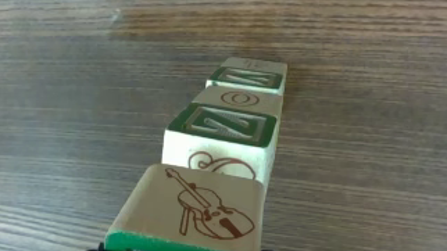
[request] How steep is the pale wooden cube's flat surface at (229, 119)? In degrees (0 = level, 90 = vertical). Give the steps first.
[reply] Normal (right, down, forward): [0.10, -0.93, -0.35]
Up: [-0.20, 0.31, -0.93]
Result: 89°
